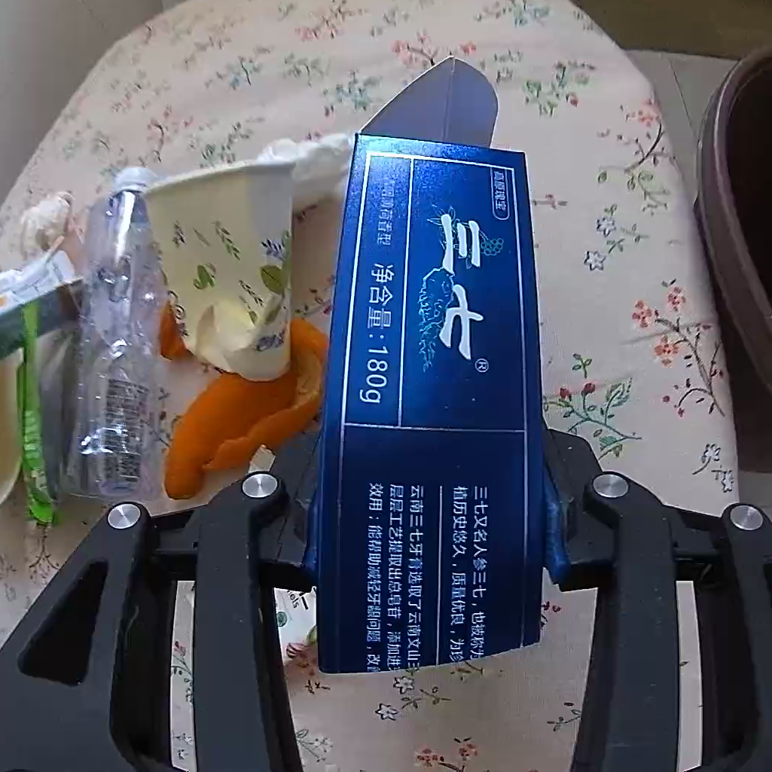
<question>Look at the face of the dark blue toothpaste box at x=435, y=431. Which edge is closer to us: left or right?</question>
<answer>Left</answer>
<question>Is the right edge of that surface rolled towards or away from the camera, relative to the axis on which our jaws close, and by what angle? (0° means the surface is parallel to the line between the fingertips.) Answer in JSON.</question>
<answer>{"direction": "away", "degrees": 10}</answer>
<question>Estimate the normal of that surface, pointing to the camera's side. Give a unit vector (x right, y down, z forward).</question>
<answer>[0.08, -0.12, -0.99]</answer>
